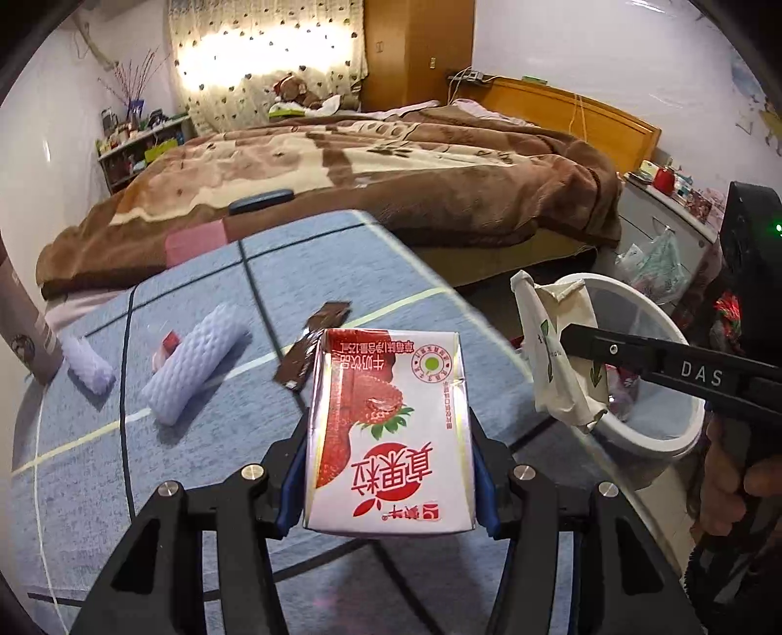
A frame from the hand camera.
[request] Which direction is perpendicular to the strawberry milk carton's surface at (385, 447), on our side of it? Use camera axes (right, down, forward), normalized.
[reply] (0.04, -0.65, -0.76)
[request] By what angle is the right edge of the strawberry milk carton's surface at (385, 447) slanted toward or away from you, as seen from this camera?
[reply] Away from me by 2 degrees.
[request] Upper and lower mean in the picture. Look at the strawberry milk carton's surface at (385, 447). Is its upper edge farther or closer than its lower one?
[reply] Farther.
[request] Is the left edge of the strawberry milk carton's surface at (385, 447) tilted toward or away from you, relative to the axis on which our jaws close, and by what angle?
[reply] Toward me by 1 degree.
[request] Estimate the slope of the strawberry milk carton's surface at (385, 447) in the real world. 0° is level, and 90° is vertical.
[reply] 5 degrees.
